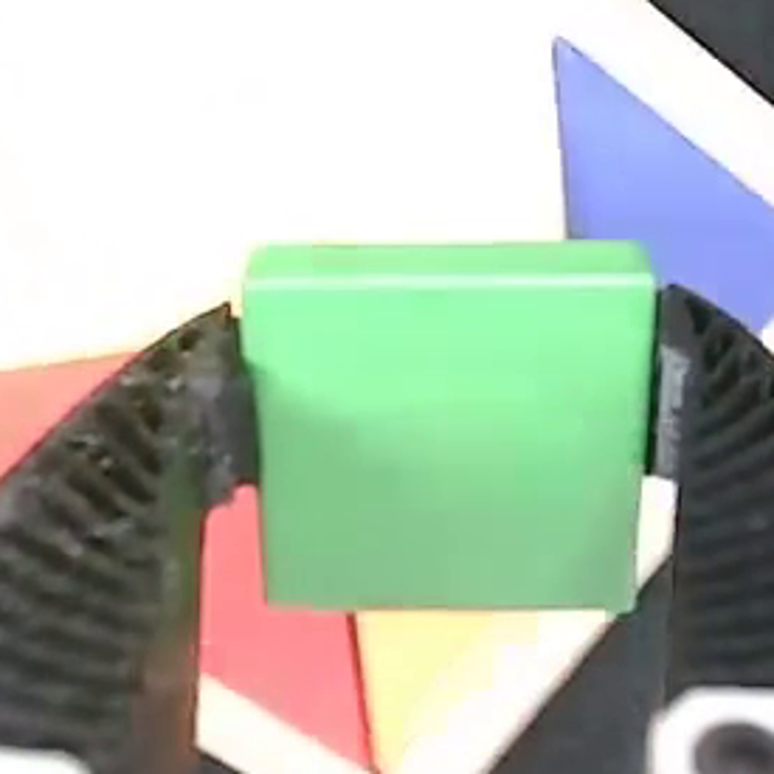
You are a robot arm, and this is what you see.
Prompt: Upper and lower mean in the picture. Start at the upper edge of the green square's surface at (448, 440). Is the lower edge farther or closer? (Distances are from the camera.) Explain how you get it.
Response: Normal (right, down, forward): (-0.05, 0.47, -0.88)
Result: Farther

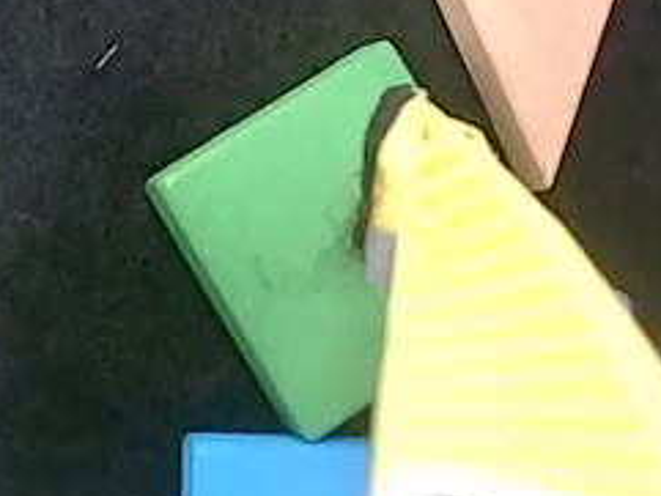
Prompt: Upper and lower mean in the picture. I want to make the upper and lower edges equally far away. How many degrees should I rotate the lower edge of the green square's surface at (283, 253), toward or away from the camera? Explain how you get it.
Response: Normal (right, down, forward): (0.27, 0.04, -0.96)
Result: Turn it 3° toward the camera

